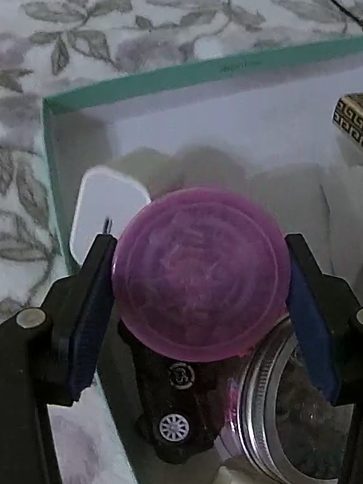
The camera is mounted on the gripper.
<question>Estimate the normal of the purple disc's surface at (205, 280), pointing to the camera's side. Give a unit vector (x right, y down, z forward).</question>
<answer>x=0.07, y=-0.11, z=-0.99</answer>
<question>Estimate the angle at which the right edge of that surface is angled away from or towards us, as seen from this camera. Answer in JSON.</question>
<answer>{"direction": "away", "degrees": 7}</answer>
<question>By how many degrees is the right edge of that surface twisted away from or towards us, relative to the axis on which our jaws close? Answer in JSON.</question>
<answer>{"direction": "away", "degrees": 5}</answer>
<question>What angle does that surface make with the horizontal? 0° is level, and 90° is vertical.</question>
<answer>16 degrees</answer>
